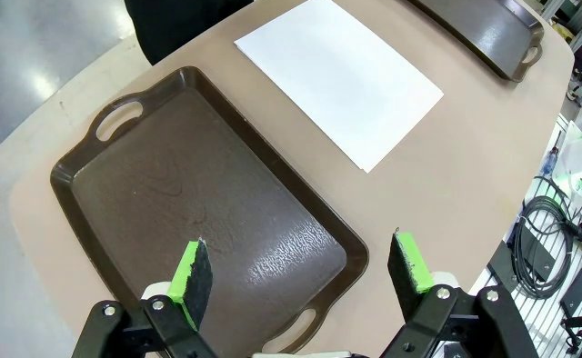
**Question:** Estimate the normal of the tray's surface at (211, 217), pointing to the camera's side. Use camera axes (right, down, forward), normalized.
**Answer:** [0.07, -0.30, -0.95]

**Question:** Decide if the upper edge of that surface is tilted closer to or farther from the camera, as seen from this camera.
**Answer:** farther

